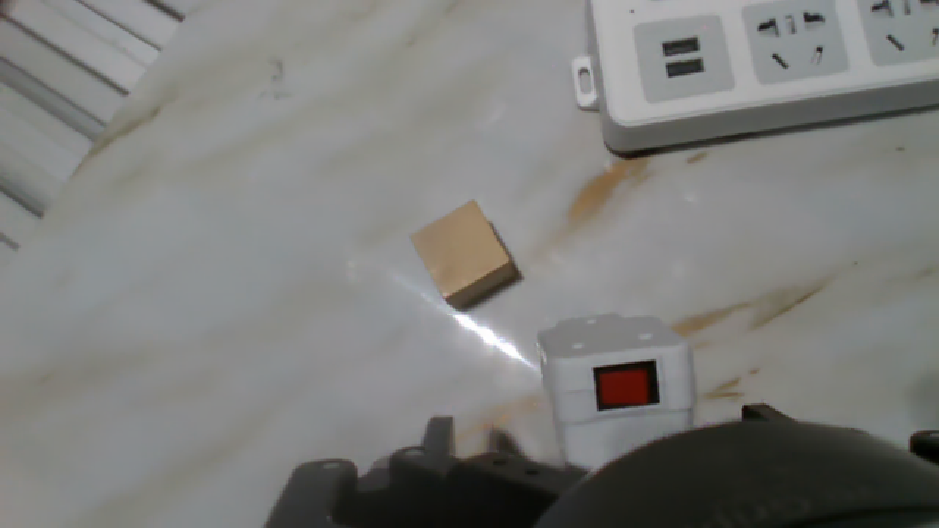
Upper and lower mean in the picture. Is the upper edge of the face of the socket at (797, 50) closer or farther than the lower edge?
Farther

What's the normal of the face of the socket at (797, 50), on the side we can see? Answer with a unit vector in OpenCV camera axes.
x=-0.14, y=-0.16, z=-0.98

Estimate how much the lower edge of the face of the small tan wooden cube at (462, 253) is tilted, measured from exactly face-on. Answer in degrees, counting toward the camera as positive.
13

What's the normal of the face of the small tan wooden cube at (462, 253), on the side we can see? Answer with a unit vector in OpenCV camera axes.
x=-0.13, y=-0.21, z=-0.97

